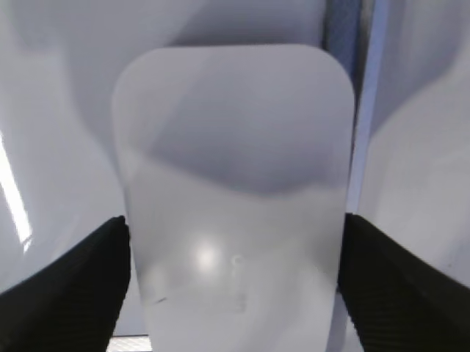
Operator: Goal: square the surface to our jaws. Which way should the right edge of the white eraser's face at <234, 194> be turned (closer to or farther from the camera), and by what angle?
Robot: 0 degrees.
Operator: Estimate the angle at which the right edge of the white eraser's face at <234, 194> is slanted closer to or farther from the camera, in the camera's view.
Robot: Farther by 2 degrees.
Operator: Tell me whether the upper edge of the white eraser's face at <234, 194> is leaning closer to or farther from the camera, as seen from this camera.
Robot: Closer.
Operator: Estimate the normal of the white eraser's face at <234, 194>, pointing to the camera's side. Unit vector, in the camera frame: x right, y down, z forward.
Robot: [0.03, 0.40, -0.92]
